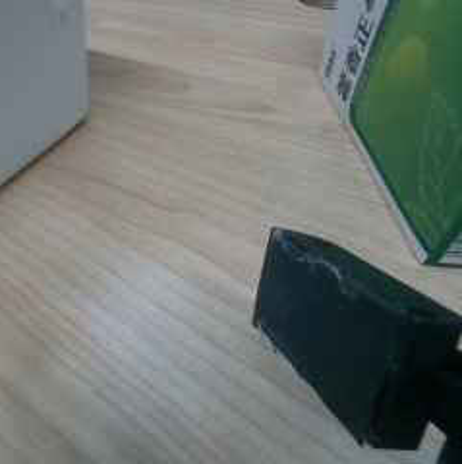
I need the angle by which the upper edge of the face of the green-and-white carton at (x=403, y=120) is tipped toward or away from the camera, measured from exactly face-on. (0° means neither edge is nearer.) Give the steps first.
Normal (right, down, forward): [-0.98, 0.00, -0.17]
Result: 3 deg away
